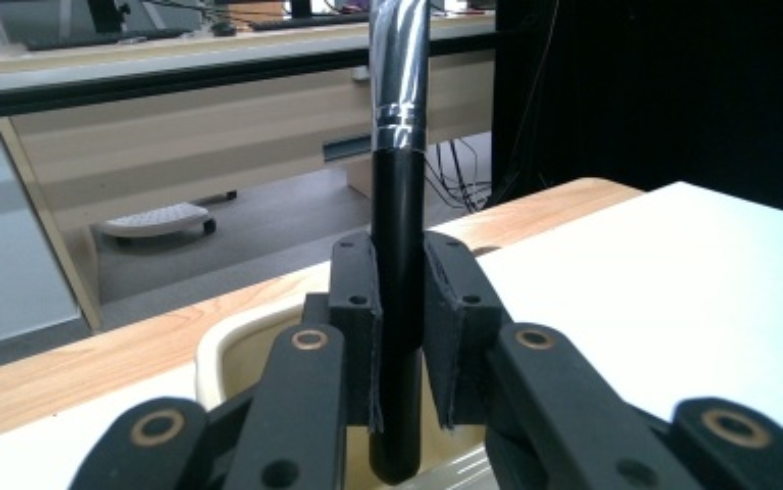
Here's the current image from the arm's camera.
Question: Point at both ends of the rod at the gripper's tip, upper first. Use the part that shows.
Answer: (x=398, y=0) and (x=402, y=483)

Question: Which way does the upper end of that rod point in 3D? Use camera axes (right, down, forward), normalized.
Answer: x=-0.01, y=-1.00, z=0.01

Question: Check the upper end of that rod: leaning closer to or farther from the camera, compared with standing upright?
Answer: farther

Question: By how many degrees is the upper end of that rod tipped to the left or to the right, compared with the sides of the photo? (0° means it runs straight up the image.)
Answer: 0 deg

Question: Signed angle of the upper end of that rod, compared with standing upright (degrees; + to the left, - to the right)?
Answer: 0

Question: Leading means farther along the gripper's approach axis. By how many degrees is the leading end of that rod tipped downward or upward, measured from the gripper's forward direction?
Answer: 72 deg up

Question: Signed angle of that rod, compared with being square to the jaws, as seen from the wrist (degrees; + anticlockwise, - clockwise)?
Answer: 0

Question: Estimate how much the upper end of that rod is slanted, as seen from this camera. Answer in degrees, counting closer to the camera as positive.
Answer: -1

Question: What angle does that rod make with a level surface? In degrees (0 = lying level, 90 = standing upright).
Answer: 60 deg

